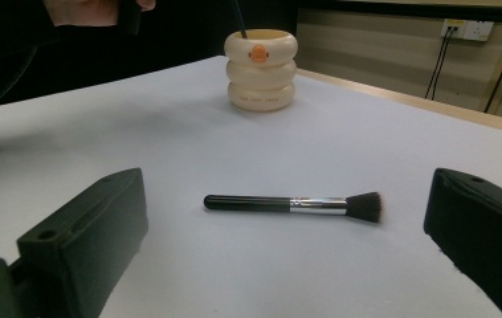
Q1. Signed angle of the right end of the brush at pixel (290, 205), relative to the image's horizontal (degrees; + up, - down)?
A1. -2

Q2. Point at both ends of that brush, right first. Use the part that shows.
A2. (380, 208) and (204, 202)

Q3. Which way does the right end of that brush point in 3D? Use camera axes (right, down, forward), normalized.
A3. [0.99, 0.02, -0.12]

